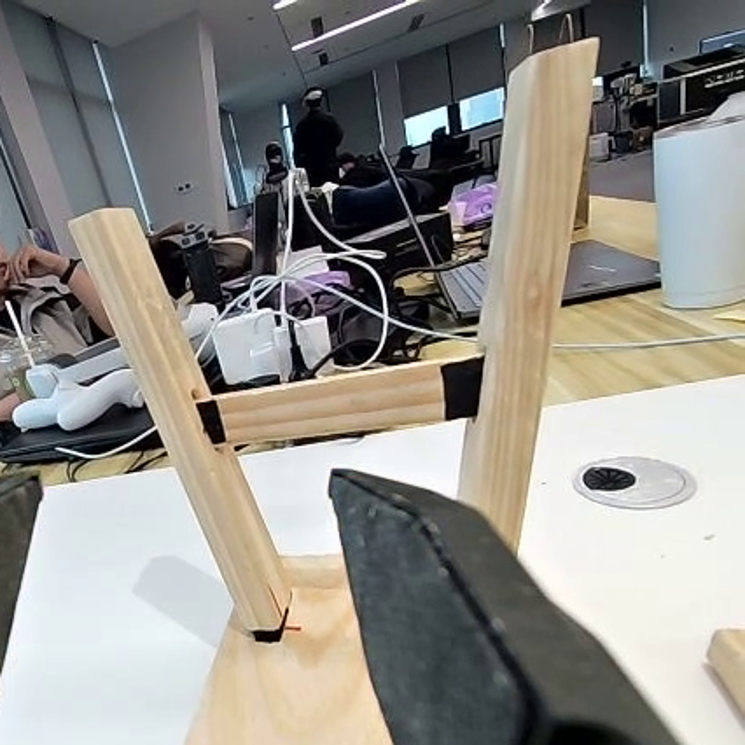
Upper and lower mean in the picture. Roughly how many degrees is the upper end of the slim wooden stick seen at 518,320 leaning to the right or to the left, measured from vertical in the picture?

right by 7 degrees

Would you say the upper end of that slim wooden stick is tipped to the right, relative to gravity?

yes

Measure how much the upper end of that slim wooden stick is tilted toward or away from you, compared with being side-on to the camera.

toward by 7 degrees

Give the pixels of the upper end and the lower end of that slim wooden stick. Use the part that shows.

551,46 and 488,545

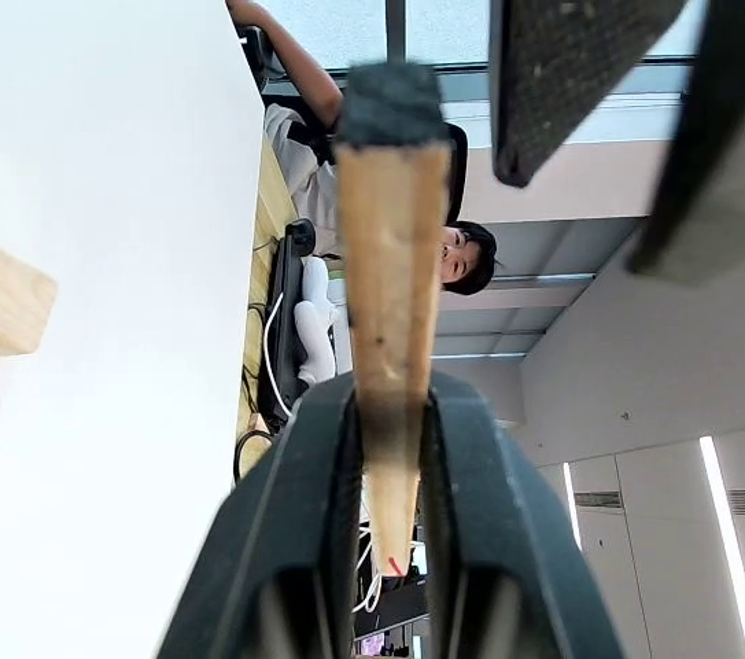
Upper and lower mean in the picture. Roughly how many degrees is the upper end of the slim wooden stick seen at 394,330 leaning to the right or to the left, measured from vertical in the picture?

0 degrees

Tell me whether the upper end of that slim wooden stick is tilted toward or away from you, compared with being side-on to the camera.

toward

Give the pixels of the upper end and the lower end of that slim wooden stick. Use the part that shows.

395,65 and 392,576

